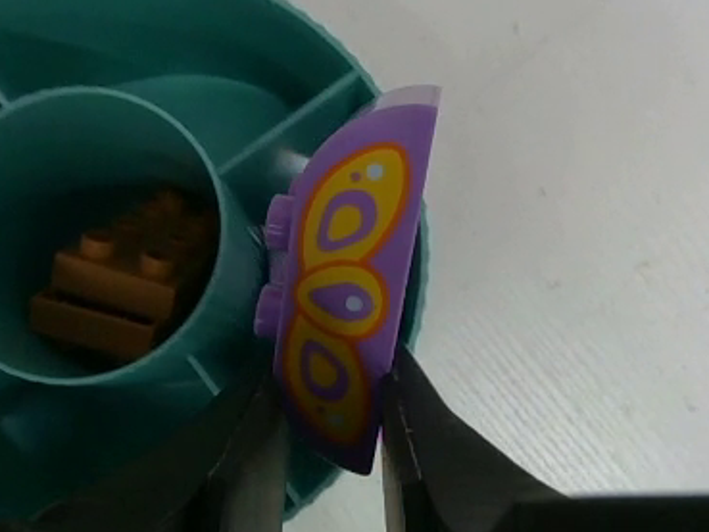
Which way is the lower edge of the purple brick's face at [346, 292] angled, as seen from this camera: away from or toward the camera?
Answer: Away.
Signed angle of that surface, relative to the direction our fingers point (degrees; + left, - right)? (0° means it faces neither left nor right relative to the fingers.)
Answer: 12
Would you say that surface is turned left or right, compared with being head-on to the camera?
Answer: Left.
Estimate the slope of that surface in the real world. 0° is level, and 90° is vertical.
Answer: 24 degrees.
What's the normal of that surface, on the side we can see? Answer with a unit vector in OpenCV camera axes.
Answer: [-0.19, 0.24, -0.95]
